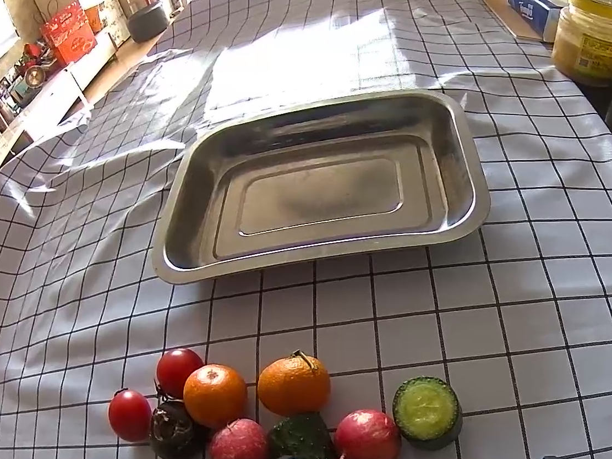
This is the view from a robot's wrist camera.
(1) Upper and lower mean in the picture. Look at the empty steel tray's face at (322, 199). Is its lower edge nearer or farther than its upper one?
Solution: Nearer.
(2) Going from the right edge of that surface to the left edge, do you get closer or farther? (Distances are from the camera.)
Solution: Farther.
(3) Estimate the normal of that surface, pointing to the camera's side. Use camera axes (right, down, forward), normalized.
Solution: [-0.26, -0.61, -0.75]
